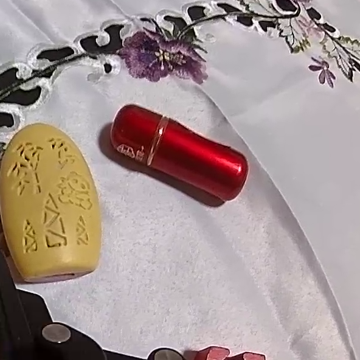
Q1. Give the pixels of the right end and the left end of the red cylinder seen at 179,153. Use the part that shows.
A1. 244,185 and 111,124

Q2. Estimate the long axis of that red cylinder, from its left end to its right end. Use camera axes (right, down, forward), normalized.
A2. x=0.91, y=0.40, z=0.09

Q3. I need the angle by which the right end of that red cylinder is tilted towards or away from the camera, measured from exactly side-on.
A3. away from the camera by 4°

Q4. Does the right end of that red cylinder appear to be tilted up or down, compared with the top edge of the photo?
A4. down

